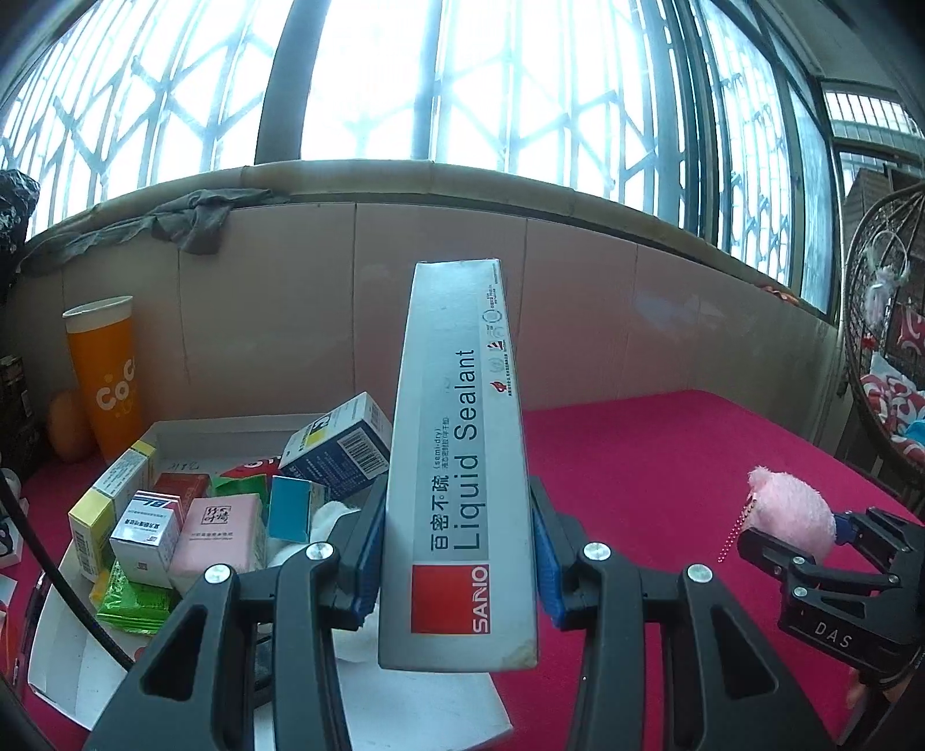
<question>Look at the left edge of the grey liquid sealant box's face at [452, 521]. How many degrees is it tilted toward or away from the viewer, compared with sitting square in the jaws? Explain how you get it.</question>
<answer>Normal (right, down, forward): x=-0.06, y=-0.64, z=-0.77
Line between the fingertips: x=1.00, y=0.01, z=0.03
Result: away by 5°</answer>
